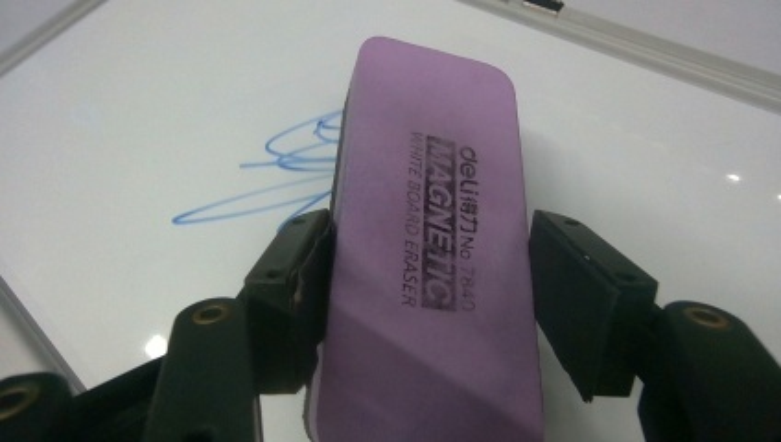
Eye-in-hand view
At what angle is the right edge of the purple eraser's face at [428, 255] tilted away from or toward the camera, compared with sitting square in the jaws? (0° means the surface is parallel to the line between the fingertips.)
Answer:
10° away
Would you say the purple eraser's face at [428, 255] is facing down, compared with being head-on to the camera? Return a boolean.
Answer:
False
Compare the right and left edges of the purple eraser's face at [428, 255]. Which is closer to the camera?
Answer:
Left
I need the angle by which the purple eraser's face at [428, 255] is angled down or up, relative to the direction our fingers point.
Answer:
41° up
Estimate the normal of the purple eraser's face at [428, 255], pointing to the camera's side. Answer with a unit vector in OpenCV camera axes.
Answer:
x=0.17, y=-0.39, z=-0.90
